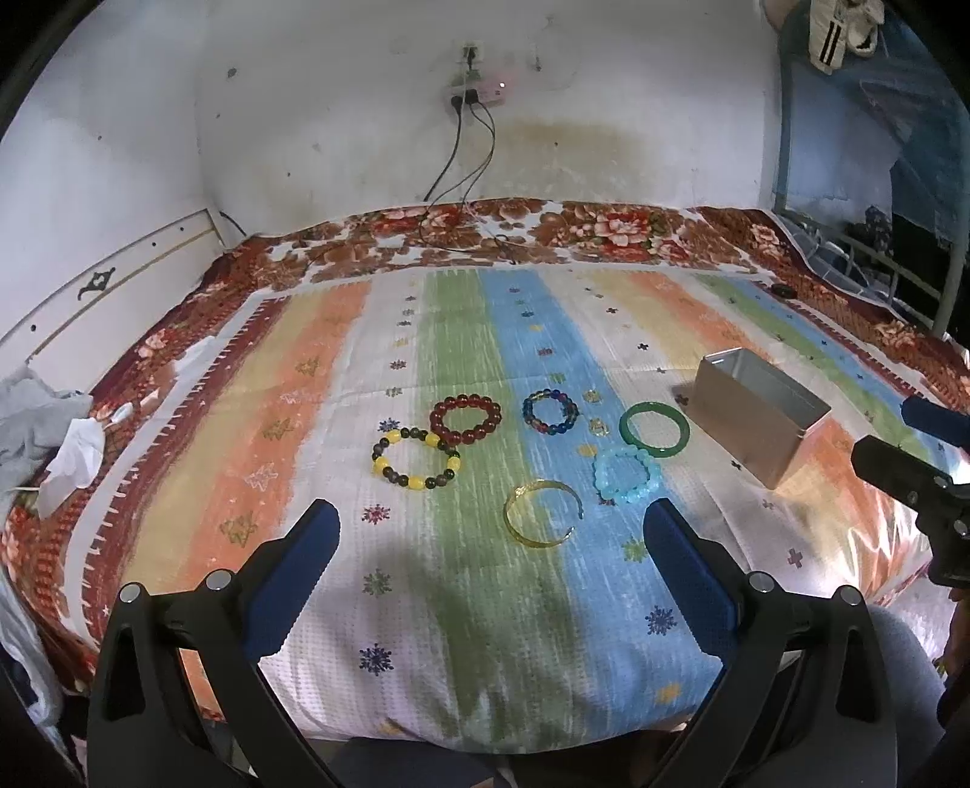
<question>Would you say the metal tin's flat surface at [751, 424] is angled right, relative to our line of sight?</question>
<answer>No.</answer>
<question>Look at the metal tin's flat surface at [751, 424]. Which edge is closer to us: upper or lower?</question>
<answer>The upper edge.</answer>
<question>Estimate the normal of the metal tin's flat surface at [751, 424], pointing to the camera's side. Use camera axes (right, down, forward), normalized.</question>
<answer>(-0.94, 0.19, -0.30)</answer>
